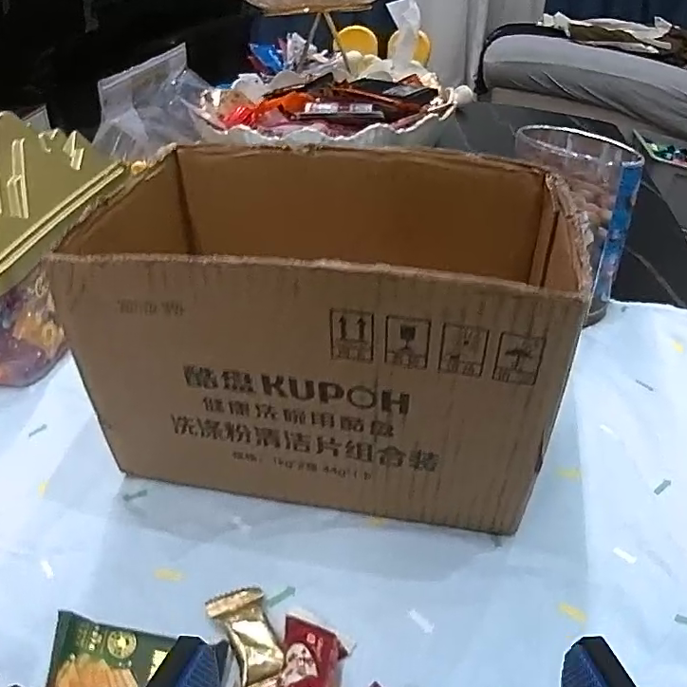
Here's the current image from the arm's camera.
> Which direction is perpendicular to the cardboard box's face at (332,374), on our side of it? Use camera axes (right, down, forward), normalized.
[-0.23, 0.60, -0.76]
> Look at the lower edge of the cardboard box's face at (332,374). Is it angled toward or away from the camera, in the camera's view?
Away.
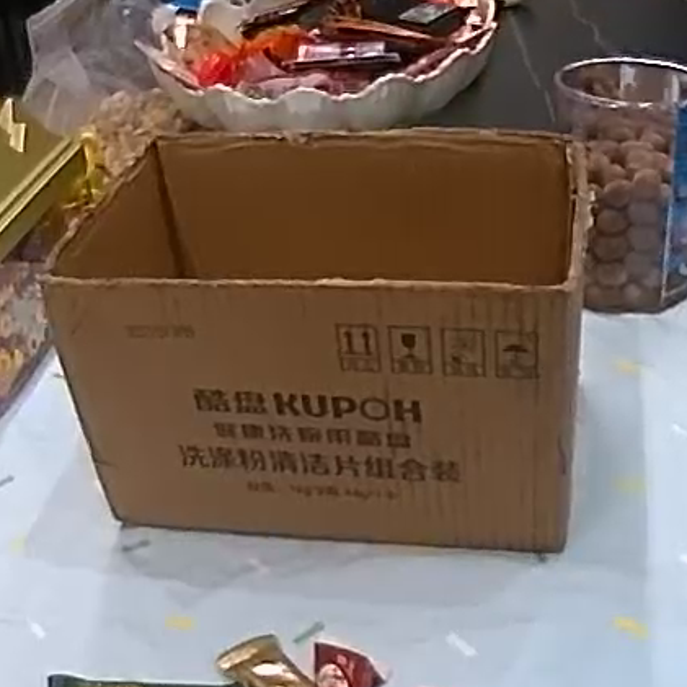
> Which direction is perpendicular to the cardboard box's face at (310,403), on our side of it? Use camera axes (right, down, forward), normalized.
[-0.22, 0.60, -0.77]
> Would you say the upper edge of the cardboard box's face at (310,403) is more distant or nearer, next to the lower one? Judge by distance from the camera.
Nearer.
